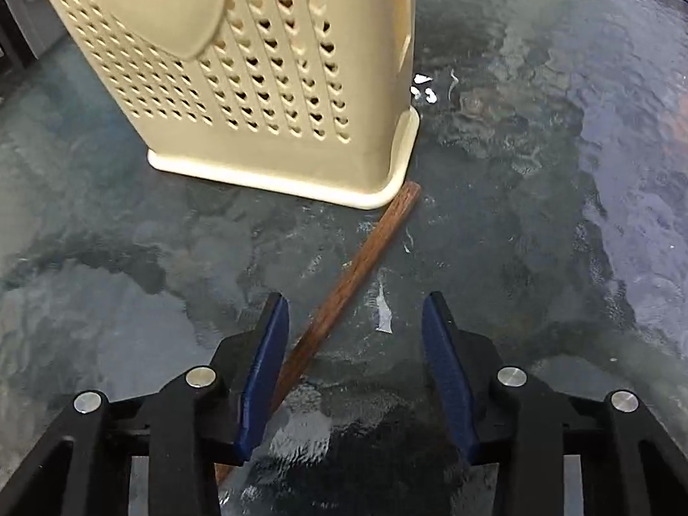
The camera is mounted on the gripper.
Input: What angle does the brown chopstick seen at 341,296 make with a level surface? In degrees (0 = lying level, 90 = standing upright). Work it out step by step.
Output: Ends: upper 414,181; lower 266,408
Axis, lower to upper (right, down, forward): x=0.53, y=-0.80, z=0.27
Up: x=-0.13, y=-0.46, z=-0.88
Result: 4°.
